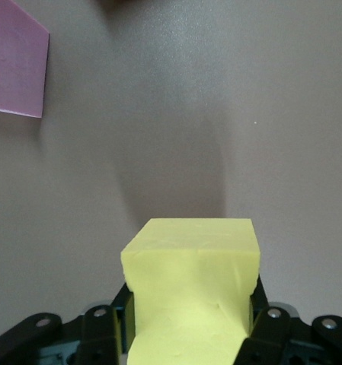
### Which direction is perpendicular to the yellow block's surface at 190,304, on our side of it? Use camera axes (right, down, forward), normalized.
x=-0.15, y=0.14, z=-0.98

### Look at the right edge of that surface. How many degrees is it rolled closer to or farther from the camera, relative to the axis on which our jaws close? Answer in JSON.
{"direction": "none", "degrees": 0}

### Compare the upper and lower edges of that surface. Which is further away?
The lower edge.

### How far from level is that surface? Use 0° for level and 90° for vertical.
5°.

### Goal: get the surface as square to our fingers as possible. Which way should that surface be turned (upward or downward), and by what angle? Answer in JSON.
{"turn": "up", "degrees": 3}

